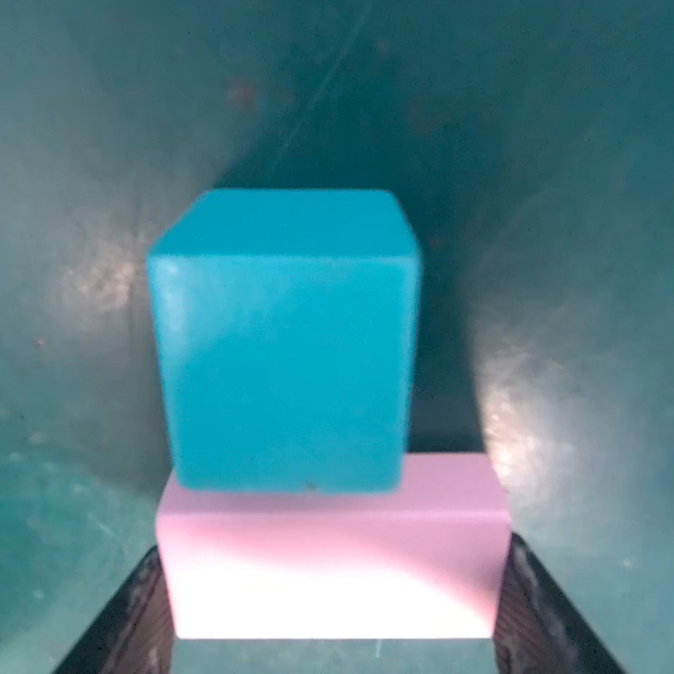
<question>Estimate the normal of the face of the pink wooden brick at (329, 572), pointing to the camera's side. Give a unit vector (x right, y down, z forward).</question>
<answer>[0.01, 0.46, -0.89]</answer>
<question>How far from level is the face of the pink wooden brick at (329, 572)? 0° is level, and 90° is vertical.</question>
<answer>2°.</answer>
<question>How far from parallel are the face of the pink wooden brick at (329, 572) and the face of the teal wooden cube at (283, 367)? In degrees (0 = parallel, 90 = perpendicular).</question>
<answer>1°.</answer>
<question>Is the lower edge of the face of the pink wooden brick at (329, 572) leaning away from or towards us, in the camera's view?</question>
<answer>Away from us.</answer>
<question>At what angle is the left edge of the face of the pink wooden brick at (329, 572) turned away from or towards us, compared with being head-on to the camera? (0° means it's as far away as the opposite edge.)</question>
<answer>0°.</answer>
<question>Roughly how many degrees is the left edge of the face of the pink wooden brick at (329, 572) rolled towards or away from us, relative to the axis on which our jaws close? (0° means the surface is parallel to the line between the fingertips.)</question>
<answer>Away from us by 1°.</answer>
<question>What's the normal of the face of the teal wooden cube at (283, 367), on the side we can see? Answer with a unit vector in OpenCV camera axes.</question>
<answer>[0.00, 0.46, -0.89]</answer>
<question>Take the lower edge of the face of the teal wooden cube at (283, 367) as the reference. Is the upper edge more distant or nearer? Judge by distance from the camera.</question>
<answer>Nearer.</answer>
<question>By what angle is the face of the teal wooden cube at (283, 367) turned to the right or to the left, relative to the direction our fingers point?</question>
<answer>To the left by 2°.</answer>
